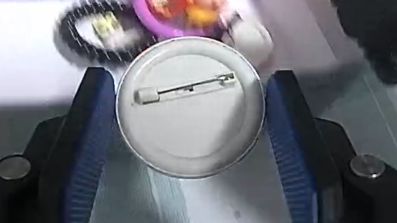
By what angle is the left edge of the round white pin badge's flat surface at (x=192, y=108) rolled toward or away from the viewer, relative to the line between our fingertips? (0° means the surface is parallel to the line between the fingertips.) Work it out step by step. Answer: Normal (right, down, forward): (0.02, -0.26, -0.97)
Line between the fingertips: (1.00, 0.00, 0.04)
Result: 1° away from the viewer
